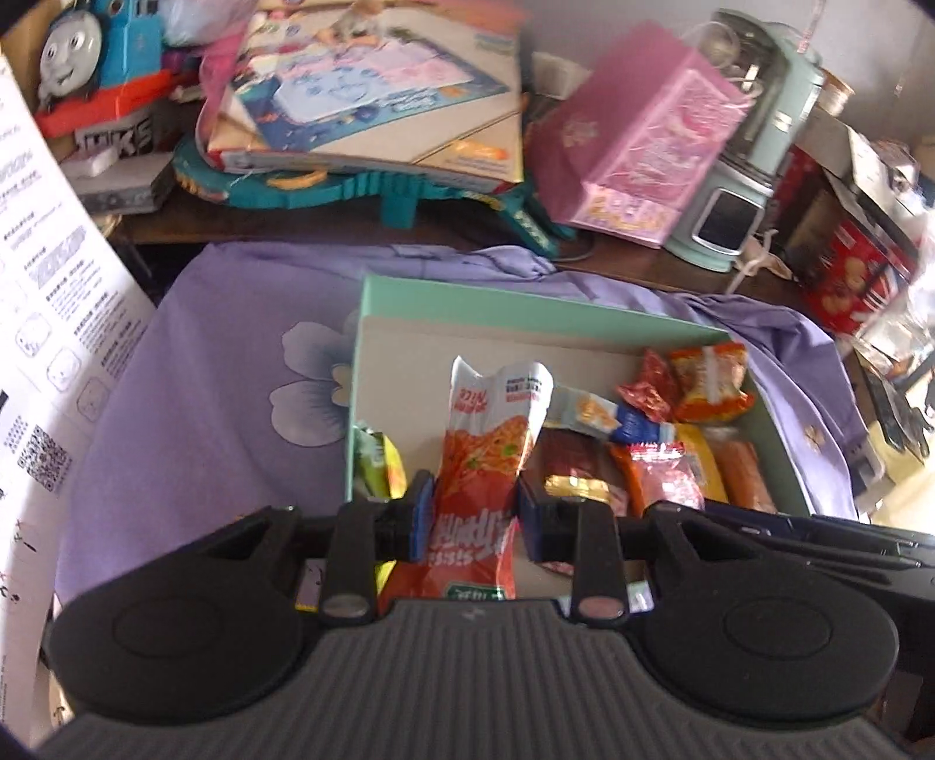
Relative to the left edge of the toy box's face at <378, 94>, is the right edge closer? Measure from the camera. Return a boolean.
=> False
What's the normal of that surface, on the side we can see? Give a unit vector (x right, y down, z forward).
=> (0.35, 0.09, -0.93)
